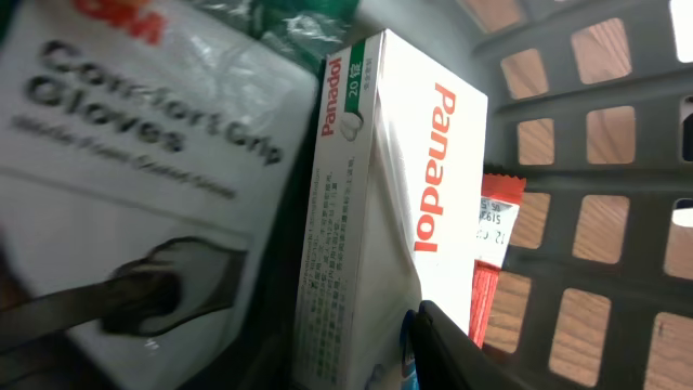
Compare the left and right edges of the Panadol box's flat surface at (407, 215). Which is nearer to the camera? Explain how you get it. Normal (right, down, forward): [0.63, 0.01, -0.78]
Result: Left
